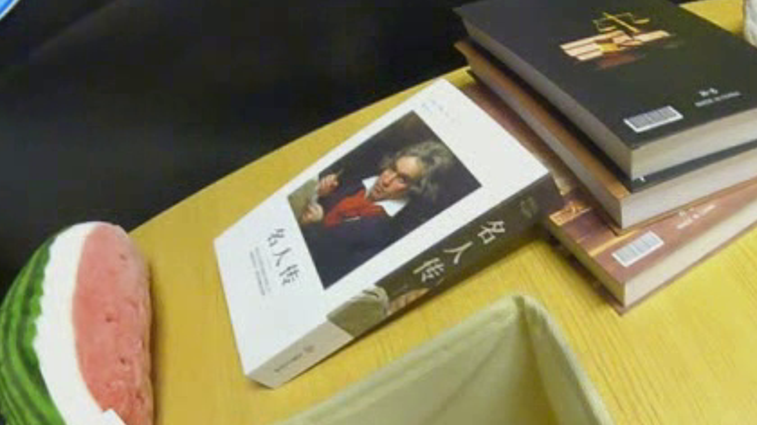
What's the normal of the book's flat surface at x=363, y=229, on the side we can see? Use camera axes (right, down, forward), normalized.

x=-0.50, y=-0.55, z=-0.66

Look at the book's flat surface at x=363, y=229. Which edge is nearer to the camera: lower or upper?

The lower edge

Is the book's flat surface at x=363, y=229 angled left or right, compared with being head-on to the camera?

Left

